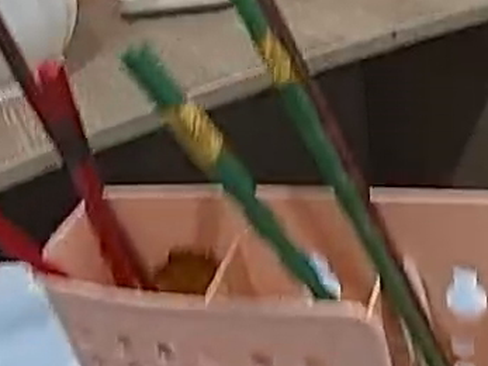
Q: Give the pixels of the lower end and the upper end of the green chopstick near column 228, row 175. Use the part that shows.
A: column 328, row 303 and column 130, row 46
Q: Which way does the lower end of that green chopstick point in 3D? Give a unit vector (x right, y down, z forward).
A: [0.57, 0.74, 0.35]
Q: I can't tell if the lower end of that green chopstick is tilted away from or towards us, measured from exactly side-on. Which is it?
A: Away.
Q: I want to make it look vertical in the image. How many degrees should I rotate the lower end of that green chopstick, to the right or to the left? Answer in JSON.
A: {"turn": "left", "degrees": 38}
